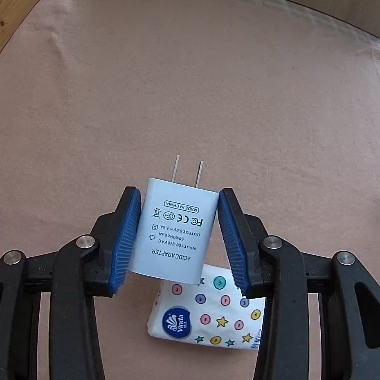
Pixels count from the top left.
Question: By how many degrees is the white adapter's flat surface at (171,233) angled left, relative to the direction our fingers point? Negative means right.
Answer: -6

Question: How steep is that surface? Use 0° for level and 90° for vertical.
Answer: 5°

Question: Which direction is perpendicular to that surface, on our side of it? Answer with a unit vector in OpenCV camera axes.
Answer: x=0.13, y=-0.17, z=-0.98

